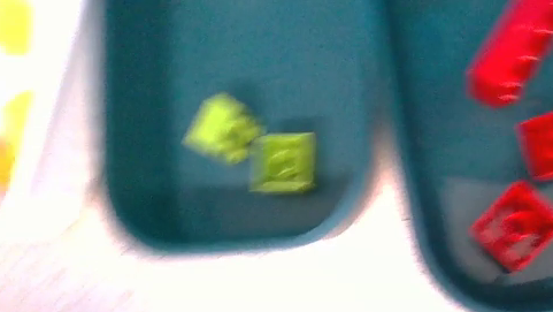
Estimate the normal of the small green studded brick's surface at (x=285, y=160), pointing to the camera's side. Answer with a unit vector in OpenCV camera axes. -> (-0.38, -0.15, -0.91)
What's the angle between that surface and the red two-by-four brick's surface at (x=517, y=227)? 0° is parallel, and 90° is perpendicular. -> 8 deg
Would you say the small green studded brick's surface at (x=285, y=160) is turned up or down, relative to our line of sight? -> up
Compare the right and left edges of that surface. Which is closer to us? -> right
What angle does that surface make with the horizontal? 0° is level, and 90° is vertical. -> 6 deg
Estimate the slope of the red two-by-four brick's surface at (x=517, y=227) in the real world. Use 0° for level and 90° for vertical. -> 7 deg
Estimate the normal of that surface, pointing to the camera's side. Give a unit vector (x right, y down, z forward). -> (-0.51, -0.17, -0.84)
